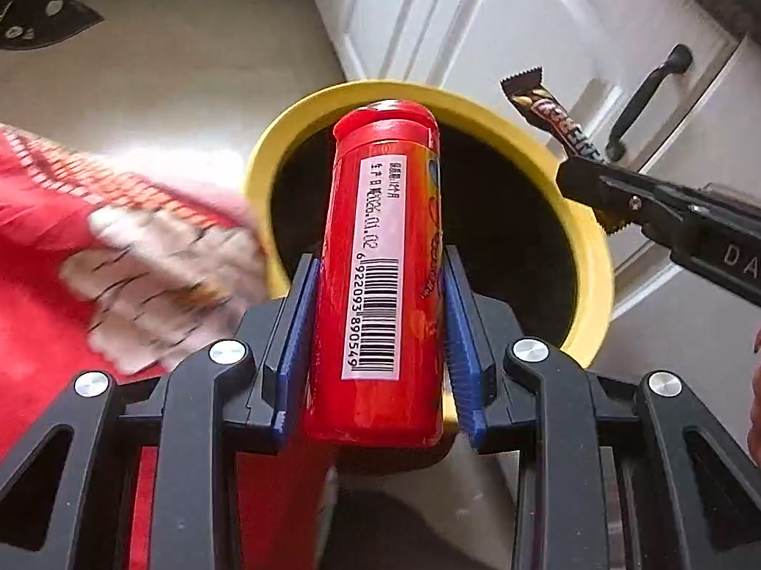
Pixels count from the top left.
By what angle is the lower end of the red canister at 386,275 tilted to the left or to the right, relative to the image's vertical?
5 degrees to the left
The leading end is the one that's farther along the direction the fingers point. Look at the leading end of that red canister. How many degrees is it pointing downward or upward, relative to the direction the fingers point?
40 degrees upward
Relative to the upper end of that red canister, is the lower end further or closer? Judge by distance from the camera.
closer
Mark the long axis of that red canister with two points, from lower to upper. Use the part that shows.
369,449 and 401,100
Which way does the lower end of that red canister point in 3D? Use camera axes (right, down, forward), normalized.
[-0.09, 0.94, -0.33]
